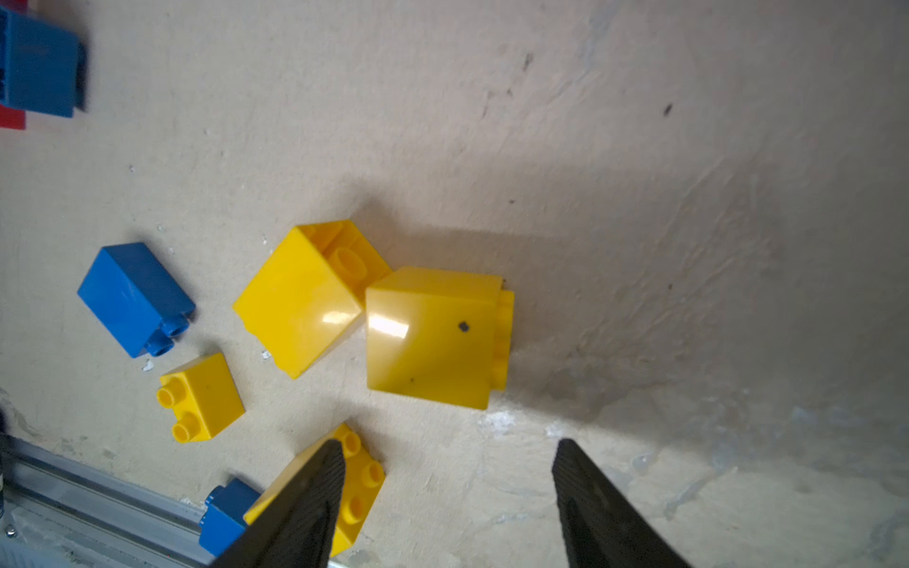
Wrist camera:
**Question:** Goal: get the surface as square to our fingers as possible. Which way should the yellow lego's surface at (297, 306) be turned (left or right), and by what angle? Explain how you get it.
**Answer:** Normal (right, down, forward): (-0.20, 0.25, -0.95)
Fingers: (-0.02, -0.46, 0.89)
Result: turn it right by 13°

